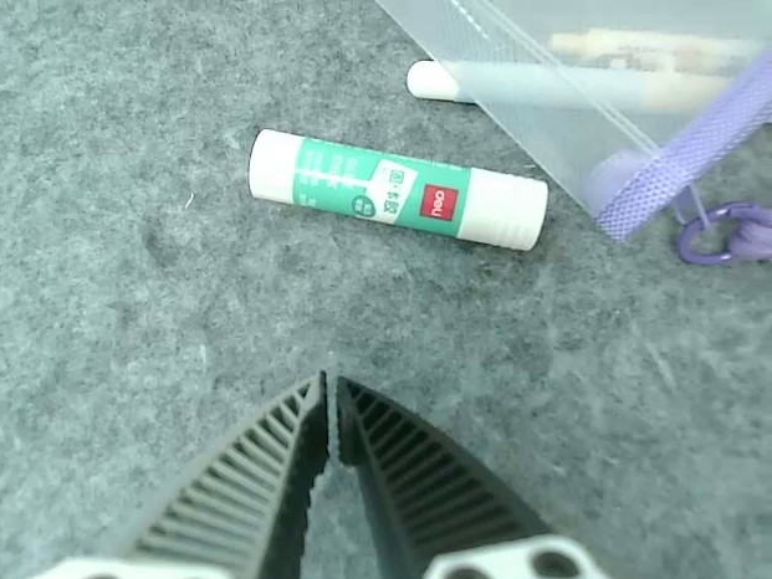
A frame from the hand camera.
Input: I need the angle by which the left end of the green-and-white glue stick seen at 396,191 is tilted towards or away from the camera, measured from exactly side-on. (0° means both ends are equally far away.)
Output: 2 degrees away
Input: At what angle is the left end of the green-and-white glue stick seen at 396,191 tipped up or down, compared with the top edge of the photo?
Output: 11 degrees up
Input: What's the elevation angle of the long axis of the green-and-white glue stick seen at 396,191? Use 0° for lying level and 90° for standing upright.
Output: 1 degree
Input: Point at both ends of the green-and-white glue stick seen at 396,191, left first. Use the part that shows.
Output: 249,163 and 544,218
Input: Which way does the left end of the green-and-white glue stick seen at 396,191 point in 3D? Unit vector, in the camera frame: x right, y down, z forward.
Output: (-0.98, -0.19, 0.03)
